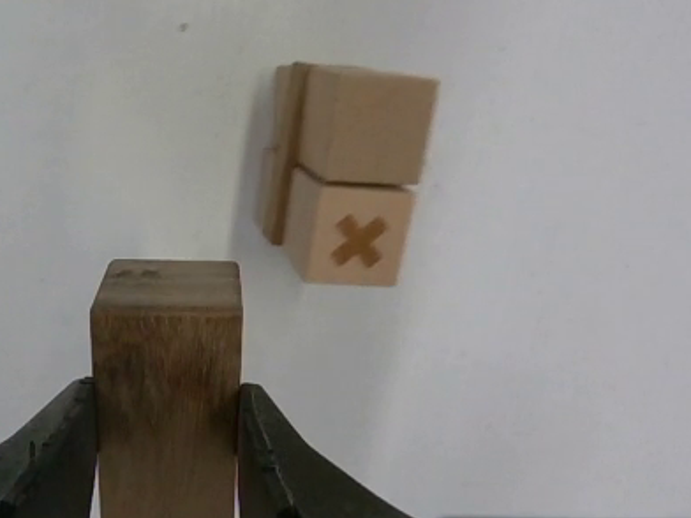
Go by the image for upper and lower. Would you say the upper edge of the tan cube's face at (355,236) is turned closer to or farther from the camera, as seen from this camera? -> Closer to the camera.
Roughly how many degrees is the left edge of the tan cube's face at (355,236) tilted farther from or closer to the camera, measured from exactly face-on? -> Closer to the camera by 20°.
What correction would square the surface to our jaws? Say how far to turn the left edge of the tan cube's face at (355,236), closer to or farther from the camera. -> Turn it farther from the camera by 7°.
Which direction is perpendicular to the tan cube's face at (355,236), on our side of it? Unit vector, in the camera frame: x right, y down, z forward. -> (0.31, 0.34, -0.89)
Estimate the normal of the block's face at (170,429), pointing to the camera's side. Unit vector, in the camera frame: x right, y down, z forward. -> (0.23, 0.34, -0.91)
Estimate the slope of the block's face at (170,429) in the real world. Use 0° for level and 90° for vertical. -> 5°.
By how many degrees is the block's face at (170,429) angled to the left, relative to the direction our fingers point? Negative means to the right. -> -3
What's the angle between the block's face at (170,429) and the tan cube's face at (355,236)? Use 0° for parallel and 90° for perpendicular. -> 5°.
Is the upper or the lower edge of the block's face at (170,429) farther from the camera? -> The lower edge.
